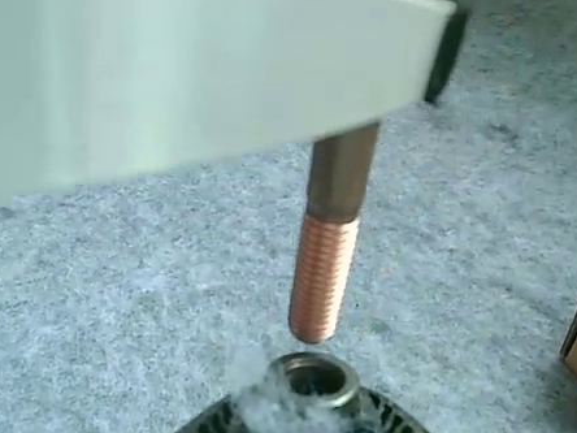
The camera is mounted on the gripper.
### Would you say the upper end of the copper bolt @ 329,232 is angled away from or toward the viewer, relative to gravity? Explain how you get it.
Ends: upper 351,117; lower 308,343
Axis, lower to upper (right, down, forward): x=0.12, y=-0.84, z=-0.52
Up: x=-0.07, y=-0.73, z=-0.68
Result: Away.

